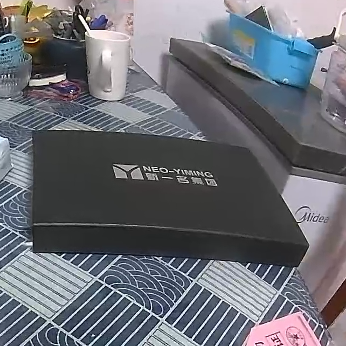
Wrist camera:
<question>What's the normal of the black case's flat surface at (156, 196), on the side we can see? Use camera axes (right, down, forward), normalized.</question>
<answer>[0.22, -0.83, -0.52]</answer>
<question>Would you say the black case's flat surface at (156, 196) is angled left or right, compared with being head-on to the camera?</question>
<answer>Right</answer>
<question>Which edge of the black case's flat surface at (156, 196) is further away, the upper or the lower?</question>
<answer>Upper</answer>
